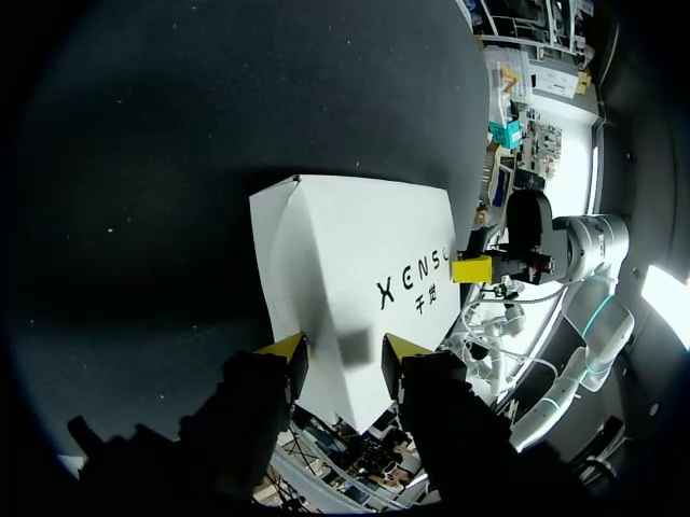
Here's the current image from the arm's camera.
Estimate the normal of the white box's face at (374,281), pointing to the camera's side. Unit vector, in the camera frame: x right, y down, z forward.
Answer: (0.73, -0.03, -0.68)
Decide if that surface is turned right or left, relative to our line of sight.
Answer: Right
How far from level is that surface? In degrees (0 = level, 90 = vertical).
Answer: 21 degrees
